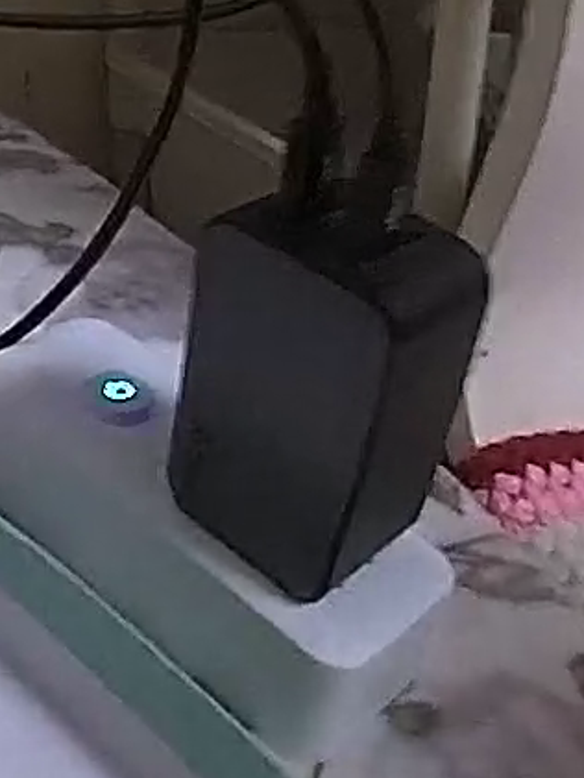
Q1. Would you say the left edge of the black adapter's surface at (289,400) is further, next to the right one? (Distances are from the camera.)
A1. yep

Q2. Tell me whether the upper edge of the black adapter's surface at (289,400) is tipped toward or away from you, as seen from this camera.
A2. toward

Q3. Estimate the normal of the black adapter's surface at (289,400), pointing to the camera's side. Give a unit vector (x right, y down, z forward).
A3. x=-0.56, y=0.36, z=-0.74

